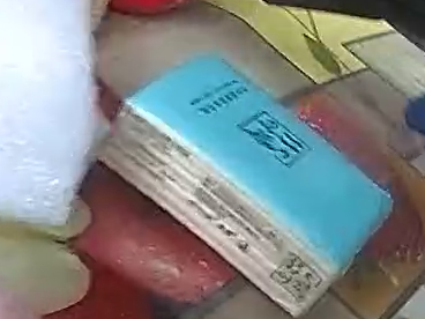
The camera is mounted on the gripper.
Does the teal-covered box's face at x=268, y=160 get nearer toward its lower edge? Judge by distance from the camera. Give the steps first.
Normal (right, down, forward): x=0.39, y=-0.67, z=-0.63
Result: yes
